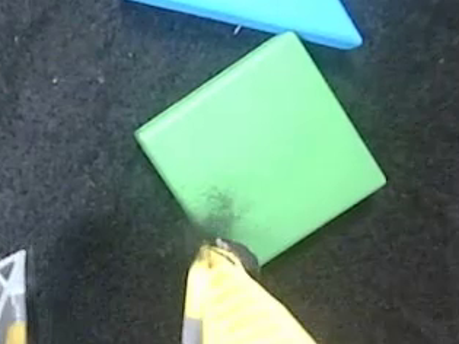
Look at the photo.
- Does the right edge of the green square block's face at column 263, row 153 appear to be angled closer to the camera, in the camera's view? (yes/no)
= No.
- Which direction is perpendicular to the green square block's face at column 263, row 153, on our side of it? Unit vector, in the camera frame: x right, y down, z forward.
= [0.23, 0.10, -0.97]
